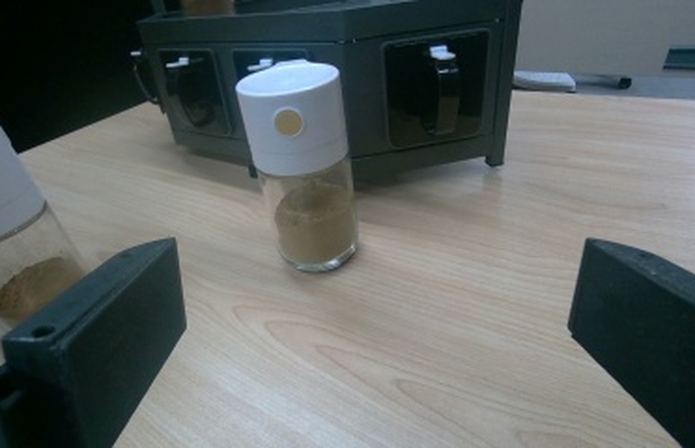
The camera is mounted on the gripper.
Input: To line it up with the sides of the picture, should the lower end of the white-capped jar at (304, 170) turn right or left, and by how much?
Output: turn it left by 13 degrees
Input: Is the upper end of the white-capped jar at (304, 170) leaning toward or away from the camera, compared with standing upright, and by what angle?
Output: toward the camera by 4 degrees
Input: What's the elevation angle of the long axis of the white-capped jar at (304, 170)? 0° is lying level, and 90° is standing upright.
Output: 86 degrees
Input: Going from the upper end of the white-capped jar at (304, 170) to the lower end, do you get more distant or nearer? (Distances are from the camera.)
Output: more distant
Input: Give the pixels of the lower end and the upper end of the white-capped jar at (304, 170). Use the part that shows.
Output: (326, 270) and (280, 63)
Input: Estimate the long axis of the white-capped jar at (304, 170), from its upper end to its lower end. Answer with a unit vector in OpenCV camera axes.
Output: [0.13, 0.78, 0.62]
